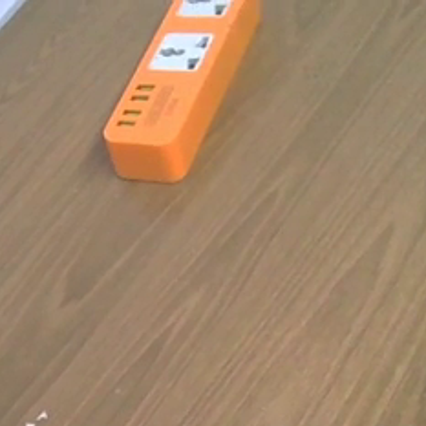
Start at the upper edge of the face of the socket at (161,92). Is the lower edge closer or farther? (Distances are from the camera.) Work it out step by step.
Normal (right, down, forward): [-0.17, -0.67, -0.72]
Result: Closer.
